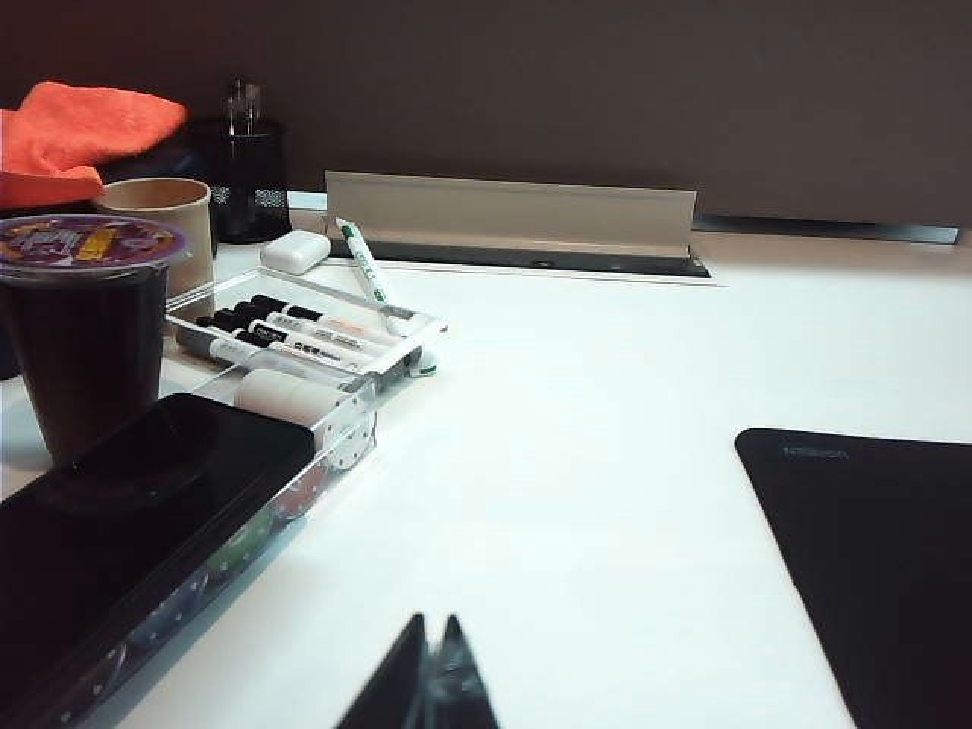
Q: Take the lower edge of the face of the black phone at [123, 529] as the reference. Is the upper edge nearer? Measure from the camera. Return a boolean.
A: false
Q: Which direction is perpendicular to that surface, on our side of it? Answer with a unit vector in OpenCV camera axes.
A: (0.03, -0.86, -0.50)
